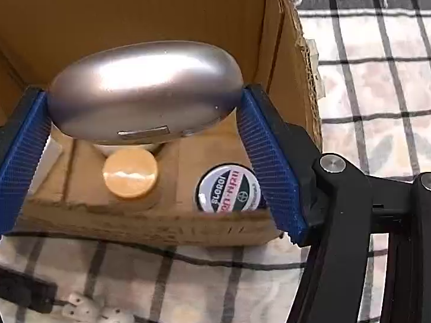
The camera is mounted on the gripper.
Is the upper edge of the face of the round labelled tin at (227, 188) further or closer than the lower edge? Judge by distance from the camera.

Further.

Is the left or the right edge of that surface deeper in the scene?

Right.

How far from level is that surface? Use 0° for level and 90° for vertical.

9°.

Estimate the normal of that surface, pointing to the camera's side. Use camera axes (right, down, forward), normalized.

x=0.14, y=-0.36, z=-0.92

